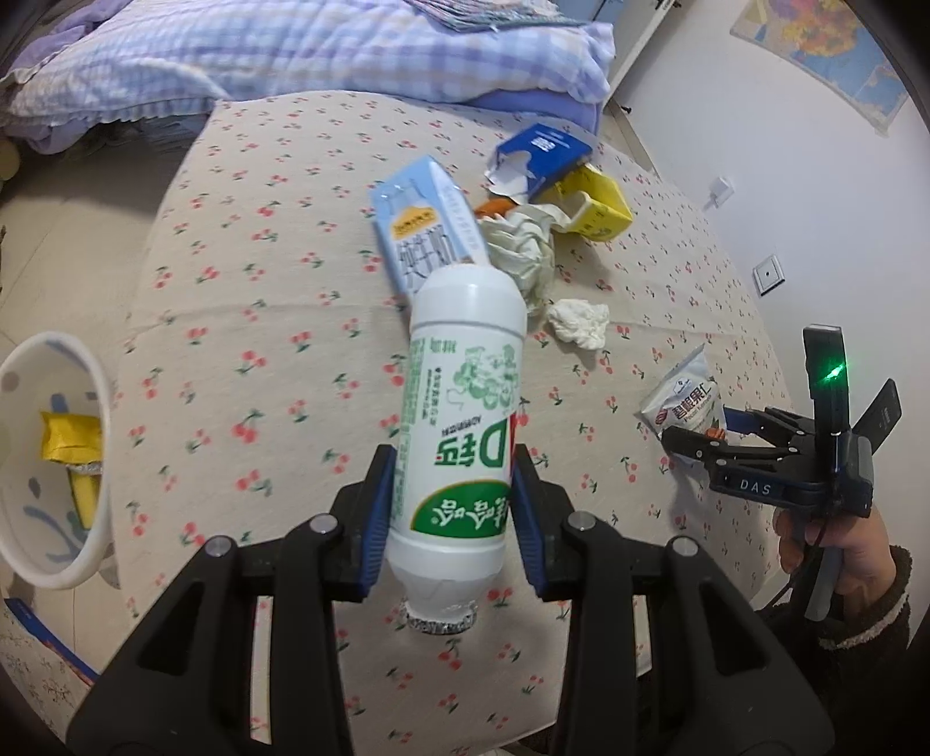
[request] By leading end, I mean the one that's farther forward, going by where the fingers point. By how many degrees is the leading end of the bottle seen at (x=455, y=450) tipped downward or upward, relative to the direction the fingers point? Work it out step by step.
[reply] Ends: upper (x=471, y=264); lower (x=436, y=634)
Axis, lower to upper (right, down, forward): x=0.08, y=-0.98, z=0.16
Fingers: x=-0.05, y=-0.30, z=0.95
Result: Up by 64 deg
